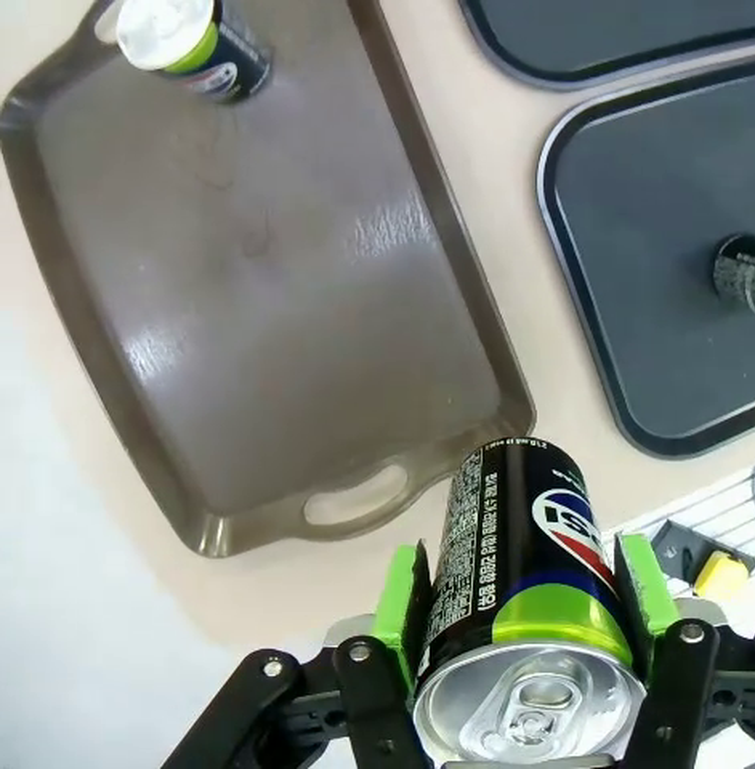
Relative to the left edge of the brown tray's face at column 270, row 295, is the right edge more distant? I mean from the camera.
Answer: no
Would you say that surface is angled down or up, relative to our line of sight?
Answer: down
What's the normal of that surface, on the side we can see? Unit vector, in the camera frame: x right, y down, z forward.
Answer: (-0.10, 0.33, -0.94)
